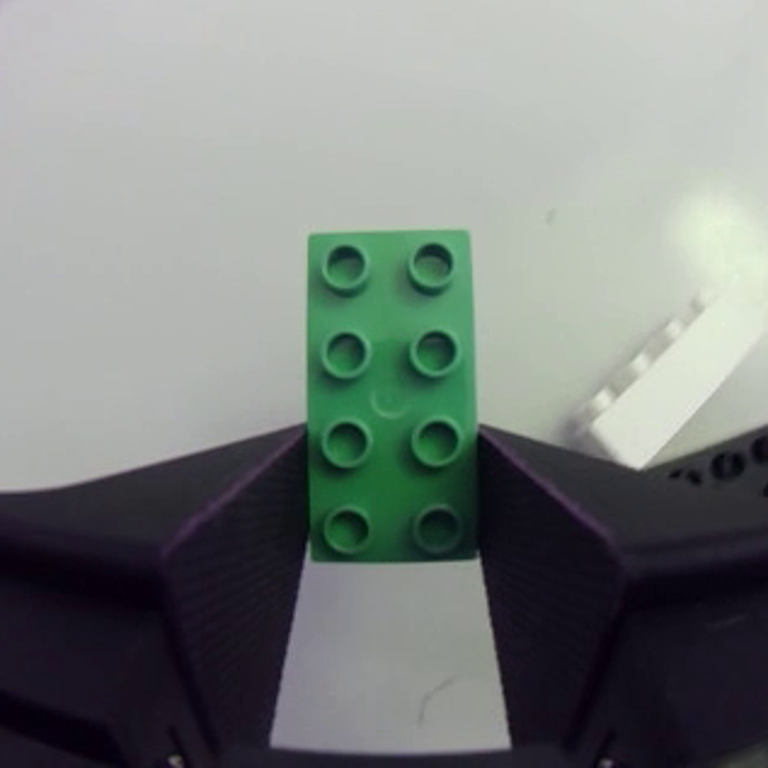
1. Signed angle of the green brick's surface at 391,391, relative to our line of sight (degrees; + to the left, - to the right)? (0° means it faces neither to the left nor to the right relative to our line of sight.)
1
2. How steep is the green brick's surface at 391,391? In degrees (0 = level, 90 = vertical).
14 deg.
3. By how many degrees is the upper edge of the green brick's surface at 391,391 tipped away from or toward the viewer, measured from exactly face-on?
2 deg toward.
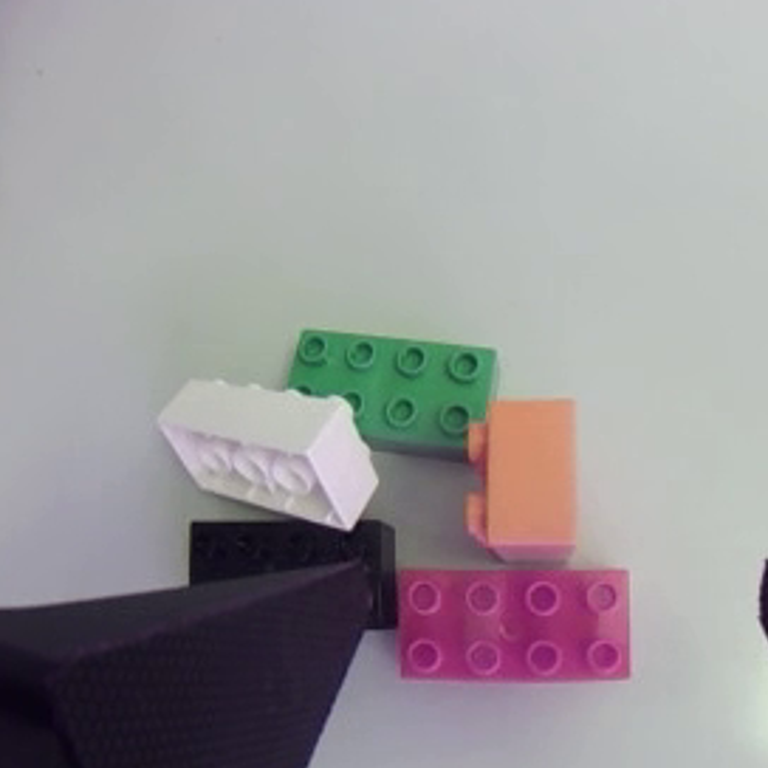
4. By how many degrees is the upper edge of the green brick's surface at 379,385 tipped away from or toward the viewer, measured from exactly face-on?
19 deg away.
